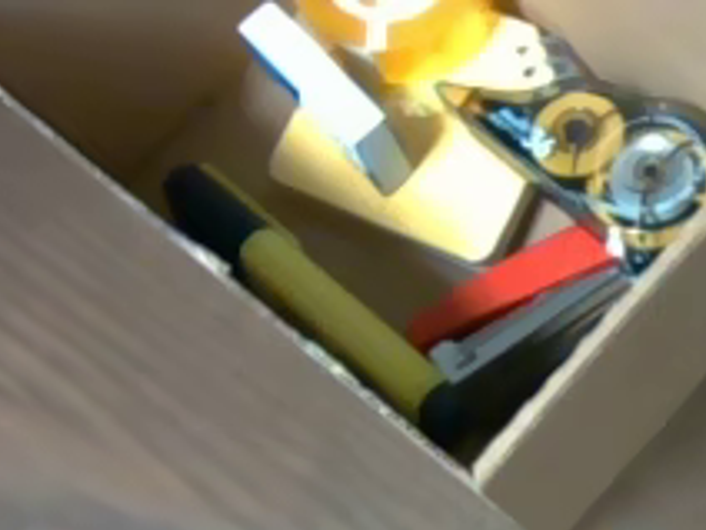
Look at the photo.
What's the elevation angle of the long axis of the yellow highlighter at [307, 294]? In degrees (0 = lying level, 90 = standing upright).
5°
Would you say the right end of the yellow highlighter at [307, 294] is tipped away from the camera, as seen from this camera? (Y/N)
N
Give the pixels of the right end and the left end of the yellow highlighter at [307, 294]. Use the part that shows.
[429, 401] and [169, 173]
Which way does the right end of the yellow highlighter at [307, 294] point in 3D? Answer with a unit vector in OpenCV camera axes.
[0.63, 0.55, -0.56]
